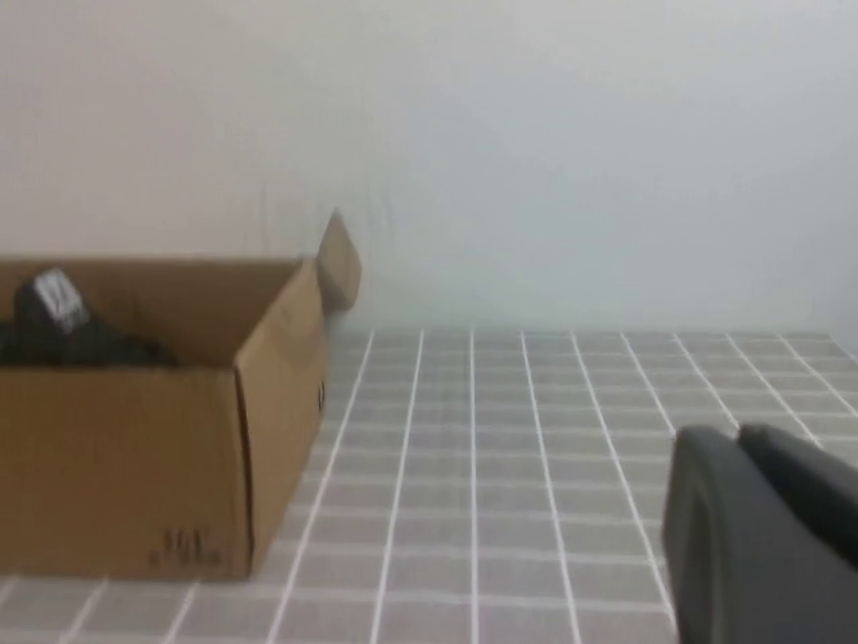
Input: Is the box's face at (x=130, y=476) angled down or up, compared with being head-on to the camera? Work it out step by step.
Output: Normal (right, down, forward): [-0.05, 0.39, -0.92]
Result: Down.
